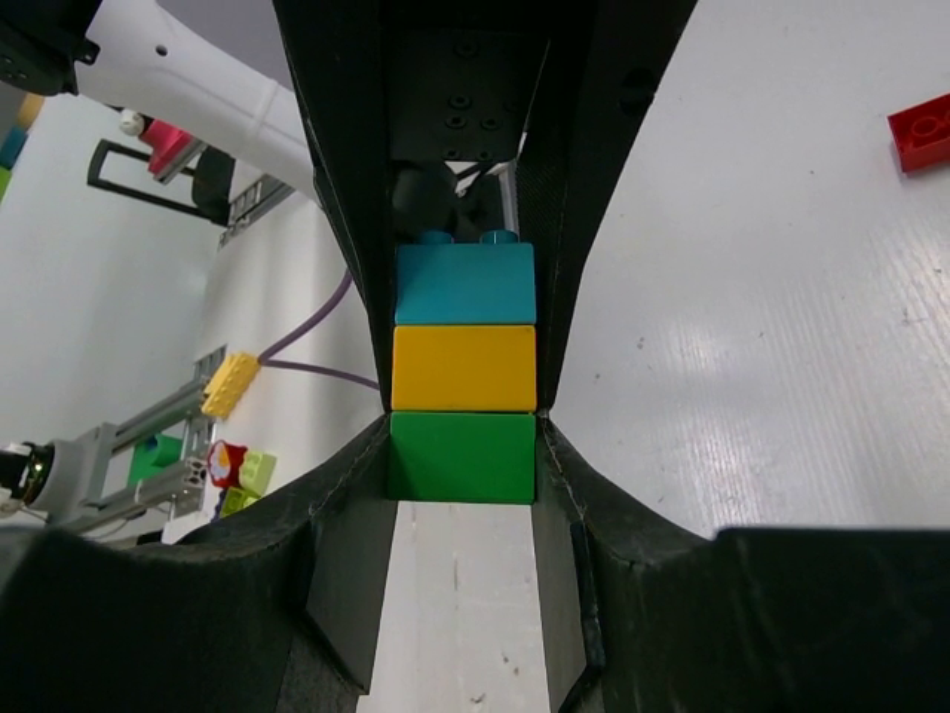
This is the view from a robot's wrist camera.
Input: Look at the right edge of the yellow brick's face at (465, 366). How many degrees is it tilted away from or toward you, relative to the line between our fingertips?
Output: 1° toward me
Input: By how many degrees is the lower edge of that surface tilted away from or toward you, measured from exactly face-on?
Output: 6° toward me
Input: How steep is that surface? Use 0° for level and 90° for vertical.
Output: 40°
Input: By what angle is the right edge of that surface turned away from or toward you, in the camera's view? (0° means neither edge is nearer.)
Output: 3° toward me
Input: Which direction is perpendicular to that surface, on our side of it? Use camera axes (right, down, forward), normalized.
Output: (-0.04, -0.13, -0.99)
